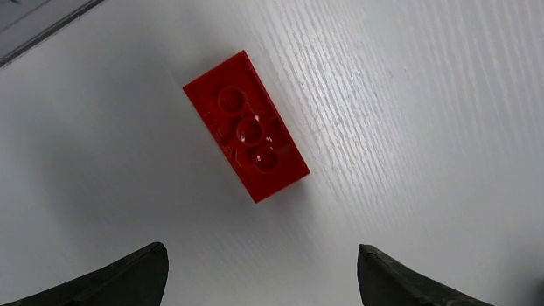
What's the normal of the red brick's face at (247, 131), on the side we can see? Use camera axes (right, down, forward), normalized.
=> [0.06, 0.19, -0.98]
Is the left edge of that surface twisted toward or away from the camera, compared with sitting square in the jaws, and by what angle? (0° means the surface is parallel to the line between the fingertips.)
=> Toward by 4 degrees.
